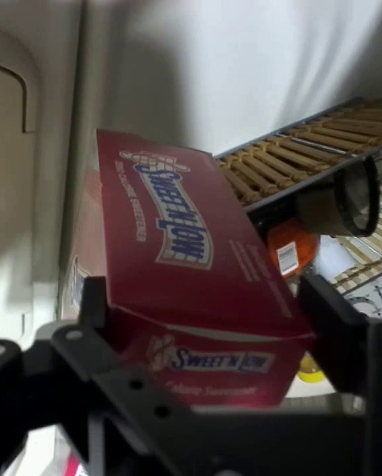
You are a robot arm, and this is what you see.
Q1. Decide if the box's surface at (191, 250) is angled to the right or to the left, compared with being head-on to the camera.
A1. Right

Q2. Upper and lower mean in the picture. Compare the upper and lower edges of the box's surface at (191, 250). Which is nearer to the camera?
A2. Lower

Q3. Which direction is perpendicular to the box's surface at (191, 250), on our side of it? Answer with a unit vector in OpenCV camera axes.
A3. [0.29, -0.81, -0.51]

